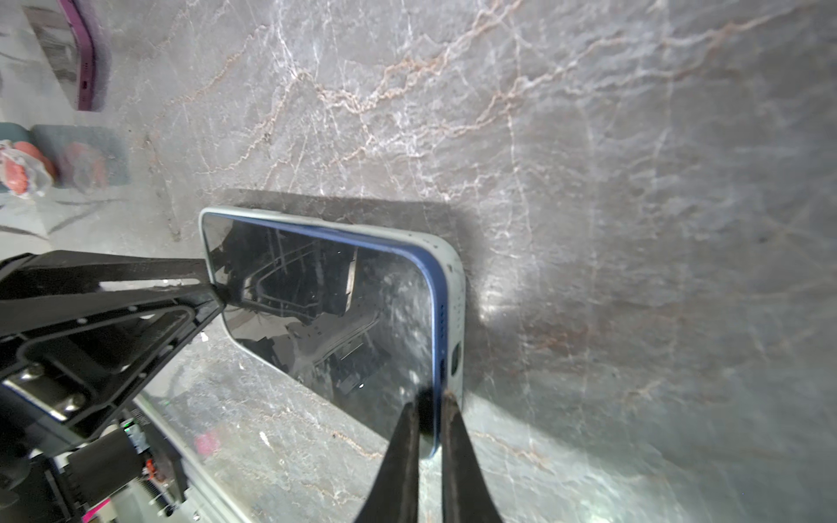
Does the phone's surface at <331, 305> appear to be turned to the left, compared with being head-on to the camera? Yes
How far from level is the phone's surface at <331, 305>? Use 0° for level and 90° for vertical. 2 degrees
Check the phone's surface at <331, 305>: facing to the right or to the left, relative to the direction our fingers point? To the left
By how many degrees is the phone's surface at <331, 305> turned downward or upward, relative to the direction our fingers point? Upward by 12 degrees
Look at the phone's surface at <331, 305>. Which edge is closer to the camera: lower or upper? The upper edge
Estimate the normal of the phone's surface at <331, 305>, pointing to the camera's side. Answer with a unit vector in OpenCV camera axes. [-0.57, 0.25, -0.79]
